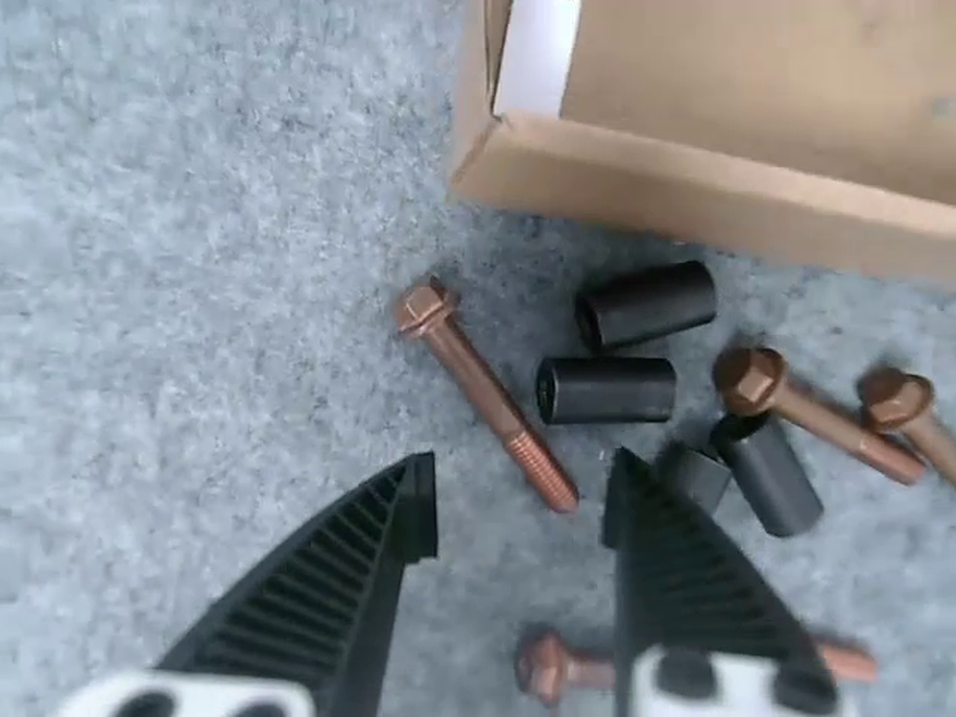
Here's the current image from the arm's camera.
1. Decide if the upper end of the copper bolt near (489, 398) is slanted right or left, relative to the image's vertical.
Left.
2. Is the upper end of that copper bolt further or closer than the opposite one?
Closer.
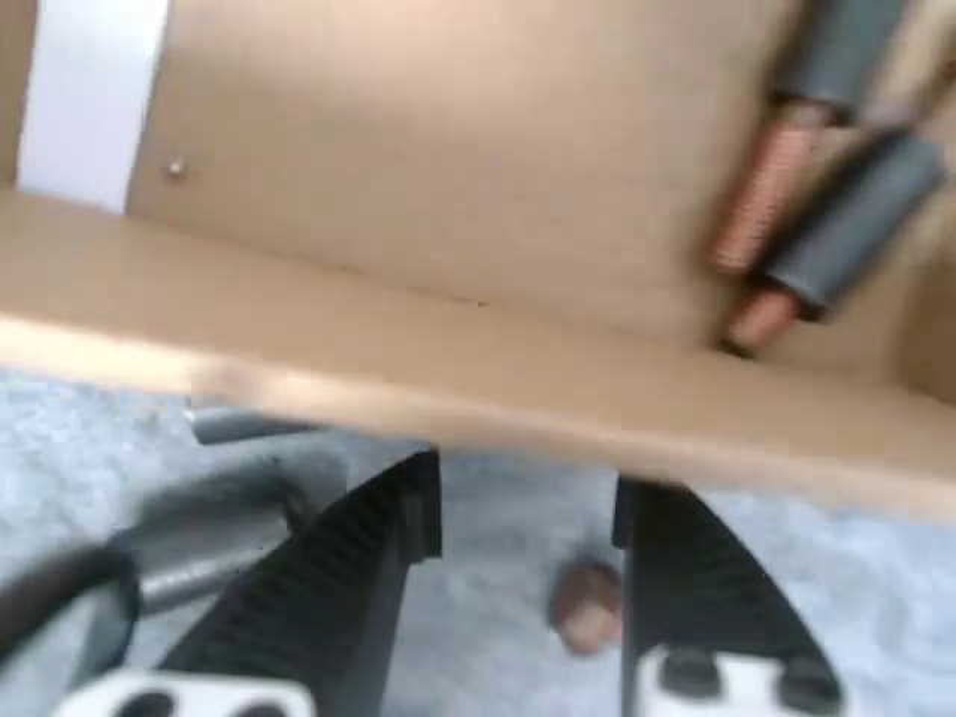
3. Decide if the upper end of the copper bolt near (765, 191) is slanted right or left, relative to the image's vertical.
Right.
